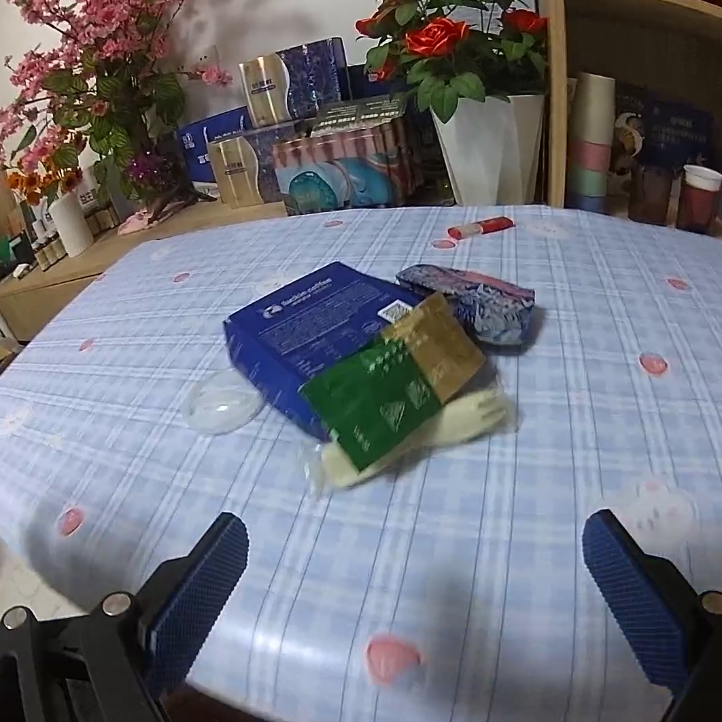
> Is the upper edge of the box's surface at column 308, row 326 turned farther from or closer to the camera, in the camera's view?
farther
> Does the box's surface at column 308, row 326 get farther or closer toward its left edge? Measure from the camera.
farther
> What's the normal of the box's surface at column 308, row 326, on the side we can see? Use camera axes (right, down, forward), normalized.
x=-0.13, y=-0.76, z=-0.64
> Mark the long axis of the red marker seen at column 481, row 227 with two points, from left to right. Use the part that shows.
column 448, row 235 and column 514, row 221
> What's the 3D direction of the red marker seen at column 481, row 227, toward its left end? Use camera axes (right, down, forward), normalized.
x=-0.93, y=0.34, z=-0.16
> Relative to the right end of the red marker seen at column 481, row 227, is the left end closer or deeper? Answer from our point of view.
closer
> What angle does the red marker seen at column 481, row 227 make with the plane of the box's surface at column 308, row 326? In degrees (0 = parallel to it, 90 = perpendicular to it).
2°
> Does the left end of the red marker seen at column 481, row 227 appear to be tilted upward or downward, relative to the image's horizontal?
down
